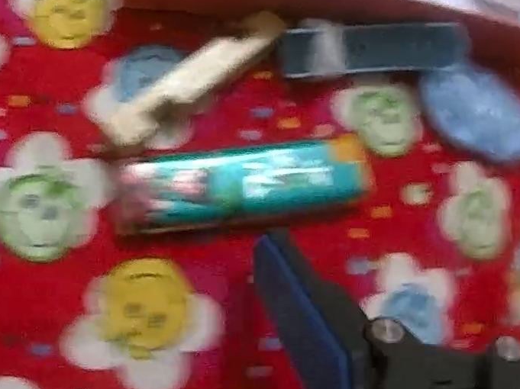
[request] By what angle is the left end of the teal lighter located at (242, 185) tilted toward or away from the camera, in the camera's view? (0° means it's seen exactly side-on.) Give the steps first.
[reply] Ends: left (112, 200); right (370, 165)
Axis, right to left (right, down, forward): [-0.93, 0.12, -0.34]
Result: Toward the camera by 19°.
